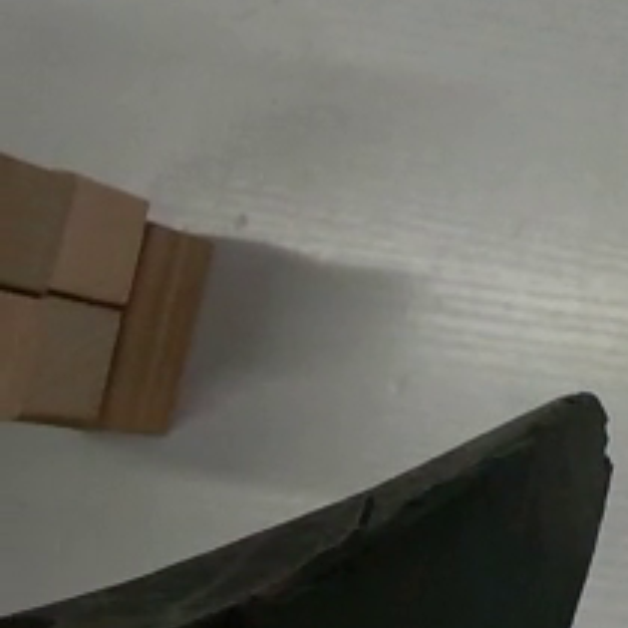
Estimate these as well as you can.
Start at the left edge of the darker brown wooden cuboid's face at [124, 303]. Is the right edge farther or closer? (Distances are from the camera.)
Farther.
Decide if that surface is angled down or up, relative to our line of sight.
Down.
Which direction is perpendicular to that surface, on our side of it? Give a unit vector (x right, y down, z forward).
(0.88, 0.14, -0.46)
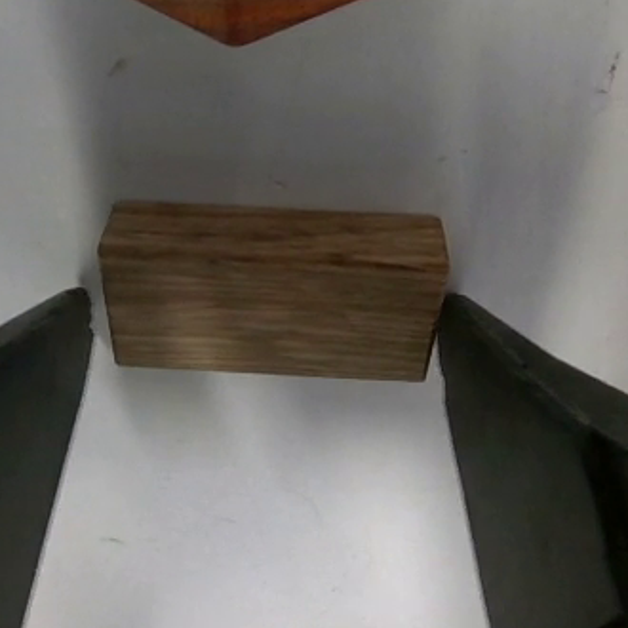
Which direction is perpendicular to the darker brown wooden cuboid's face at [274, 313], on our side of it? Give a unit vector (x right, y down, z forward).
(-0.02, 0.69, -0.72)
